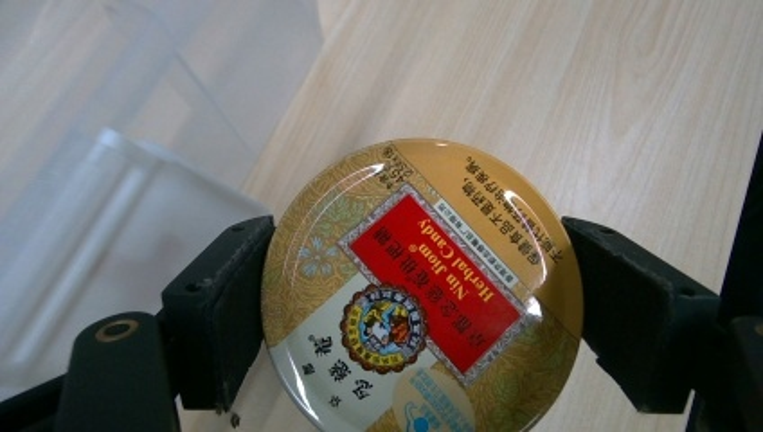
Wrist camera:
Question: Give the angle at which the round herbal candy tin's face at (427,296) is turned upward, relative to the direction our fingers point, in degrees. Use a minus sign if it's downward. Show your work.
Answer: Normal (right, down, forward): [0.00, -0.13, -0.99]
Fingers: [0.00, -0.32, 0.95]
Result: 26

